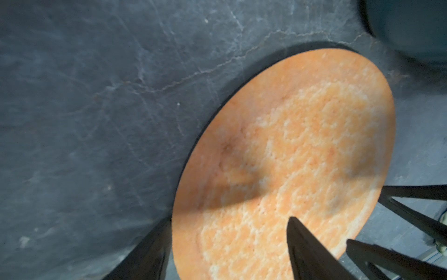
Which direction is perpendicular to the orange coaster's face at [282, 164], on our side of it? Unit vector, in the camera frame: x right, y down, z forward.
[0.33, 0.27, -0.91]
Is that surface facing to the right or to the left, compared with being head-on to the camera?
Right.
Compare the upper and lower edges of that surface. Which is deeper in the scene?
Lower.
